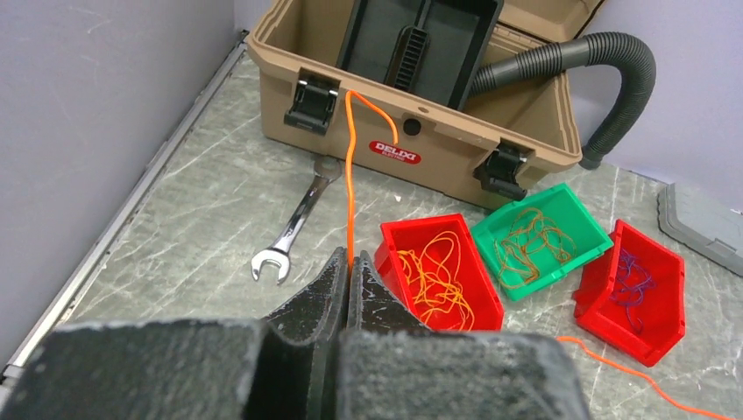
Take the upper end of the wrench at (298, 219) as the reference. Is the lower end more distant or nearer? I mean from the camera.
Nearer.
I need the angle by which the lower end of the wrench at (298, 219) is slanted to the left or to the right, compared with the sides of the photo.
31° to the left.
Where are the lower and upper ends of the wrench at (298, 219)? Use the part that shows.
(260, 283) and (334, 158)
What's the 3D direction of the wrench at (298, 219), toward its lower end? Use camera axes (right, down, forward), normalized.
x=-0.34, y=0.74, z=-0.58
